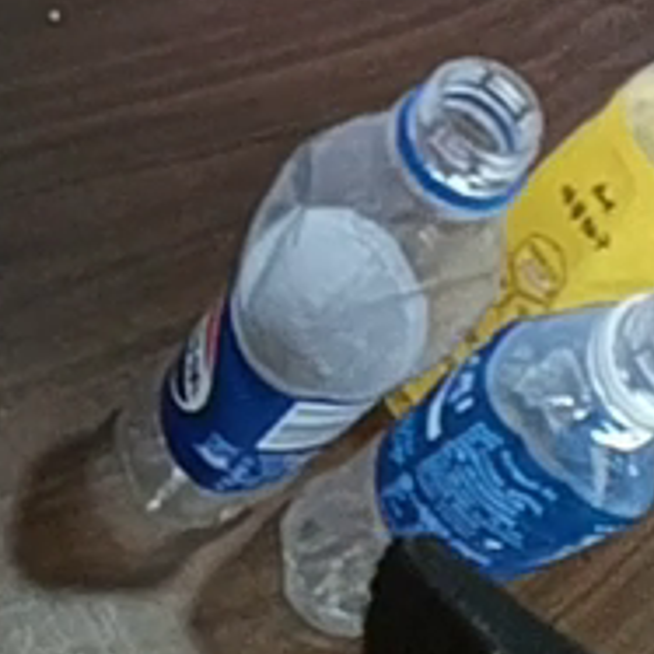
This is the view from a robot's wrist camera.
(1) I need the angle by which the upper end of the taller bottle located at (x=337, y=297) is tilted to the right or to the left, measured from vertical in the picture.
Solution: 40° right
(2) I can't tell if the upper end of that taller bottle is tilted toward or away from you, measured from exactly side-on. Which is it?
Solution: toward
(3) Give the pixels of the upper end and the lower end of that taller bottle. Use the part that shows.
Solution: (x=512, y=70) and (x=146, y=510)
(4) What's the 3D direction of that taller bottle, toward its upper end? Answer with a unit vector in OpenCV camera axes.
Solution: (0.44, -0.51, -0.74)
